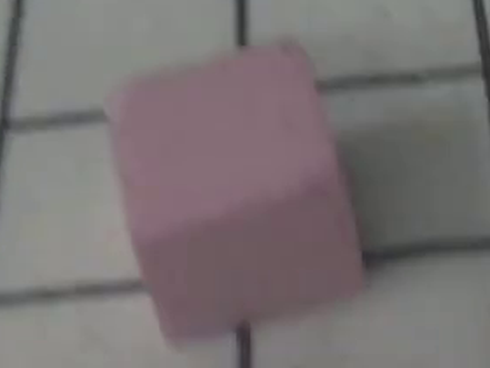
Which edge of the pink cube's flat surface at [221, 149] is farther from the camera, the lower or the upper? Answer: Upper
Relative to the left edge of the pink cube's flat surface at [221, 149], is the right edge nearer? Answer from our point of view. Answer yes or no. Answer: Yes
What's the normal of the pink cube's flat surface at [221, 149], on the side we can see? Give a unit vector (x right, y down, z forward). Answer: x=-0.21, y=-0.56, z=-0.80
